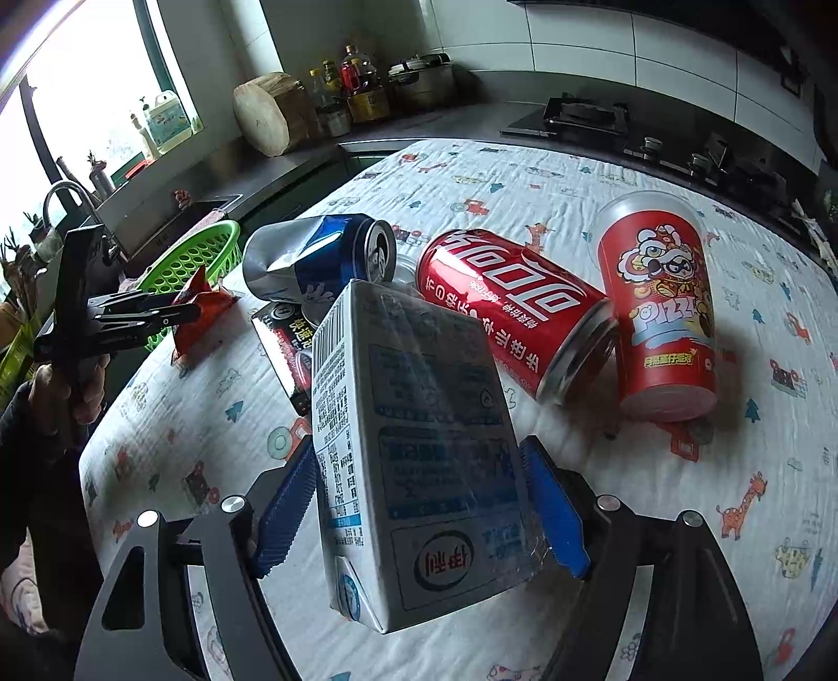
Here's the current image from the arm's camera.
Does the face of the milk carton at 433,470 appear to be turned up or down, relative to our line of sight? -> Up
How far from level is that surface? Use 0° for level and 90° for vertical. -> 43°
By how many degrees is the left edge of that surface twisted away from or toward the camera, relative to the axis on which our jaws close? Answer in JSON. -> {"direction": "toward", "degrees": 31}
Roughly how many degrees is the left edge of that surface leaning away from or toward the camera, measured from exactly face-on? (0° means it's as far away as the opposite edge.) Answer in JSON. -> {"direction": "toward", "degrees": 34}
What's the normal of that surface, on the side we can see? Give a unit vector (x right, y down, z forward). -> x=0.52, y=-0.48, z=-0.70
